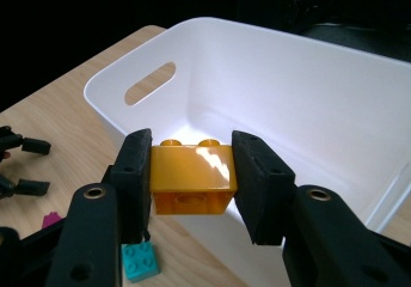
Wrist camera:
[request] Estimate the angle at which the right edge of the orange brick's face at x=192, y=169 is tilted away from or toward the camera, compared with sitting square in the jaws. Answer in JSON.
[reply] {"direction": "none", "degrees": 0}
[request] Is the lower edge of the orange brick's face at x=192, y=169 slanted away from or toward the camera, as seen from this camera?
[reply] Toward
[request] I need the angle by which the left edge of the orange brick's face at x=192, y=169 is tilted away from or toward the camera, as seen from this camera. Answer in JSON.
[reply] {"direction": "toward", "degrees": 5}
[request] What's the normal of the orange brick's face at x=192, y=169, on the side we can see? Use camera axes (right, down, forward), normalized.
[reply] x=0.12, y=-0.48, z=-0.87
